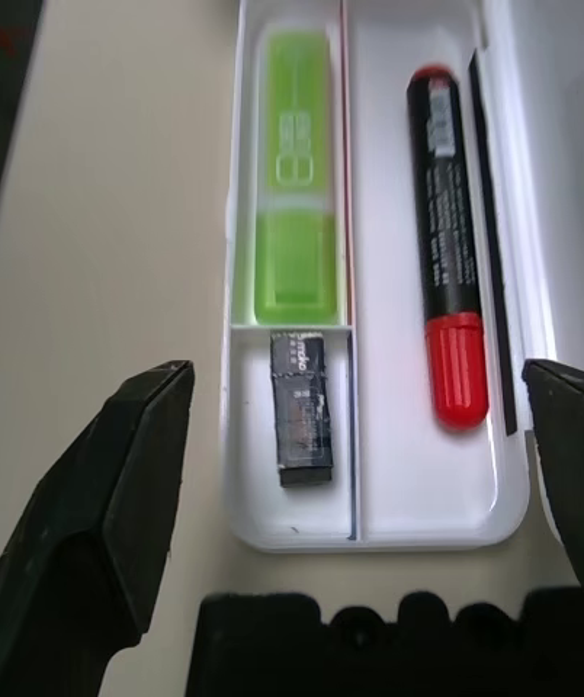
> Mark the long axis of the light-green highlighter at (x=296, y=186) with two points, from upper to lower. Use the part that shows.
(x=296, y=30) and (x=296, y=324)
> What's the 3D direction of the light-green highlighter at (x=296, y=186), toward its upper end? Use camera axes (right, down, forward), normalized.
(0.00, -0.96, 0.28)
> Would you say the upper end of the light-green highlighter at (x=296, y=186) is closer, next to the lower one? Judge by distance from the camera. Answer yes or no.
No.
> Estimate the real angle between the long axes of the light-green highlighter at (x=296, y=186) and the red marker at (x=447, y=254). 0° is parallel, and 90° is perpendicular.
2°.
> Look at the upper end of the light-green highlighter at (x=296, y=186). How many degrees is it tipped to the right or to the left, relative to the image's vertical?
0°.
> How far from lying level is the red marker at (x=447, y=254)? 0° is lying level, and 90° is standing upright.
1°.
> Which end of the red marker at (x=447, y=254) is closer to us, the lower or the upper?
The lower end.
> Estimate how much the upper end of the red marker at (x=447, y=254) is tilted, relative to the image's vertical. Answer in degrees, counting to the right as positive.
-6
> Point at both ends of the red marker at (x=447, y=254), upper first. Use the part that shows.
(x=428, y=66) and (x=464, y=429)
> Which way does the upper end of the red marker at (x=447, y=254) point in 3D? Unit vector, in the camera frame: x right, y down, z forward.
(-0.02, -0.97, 0.26)
